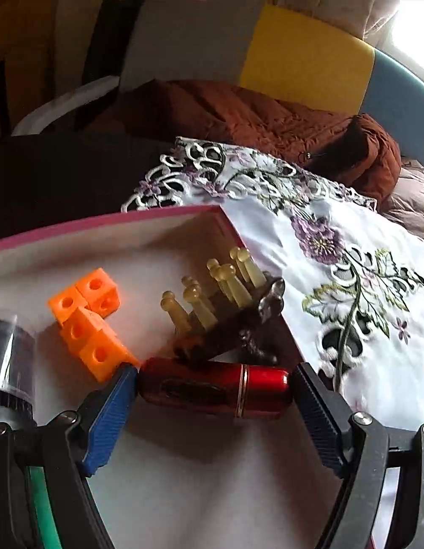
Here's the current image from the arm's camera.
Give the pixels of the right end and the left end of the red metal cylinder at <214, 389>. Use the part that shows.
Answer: <292, 394> and <137, 379>
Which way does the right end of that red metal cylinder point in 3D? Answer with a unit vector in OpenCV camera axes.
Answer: x=1.00, y=0.09, z=-0.04
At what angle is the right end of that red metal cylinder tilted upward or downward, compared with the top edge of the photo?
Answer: 5° downward
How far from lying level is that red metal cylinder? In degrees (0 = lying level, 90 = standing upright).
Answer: 10°
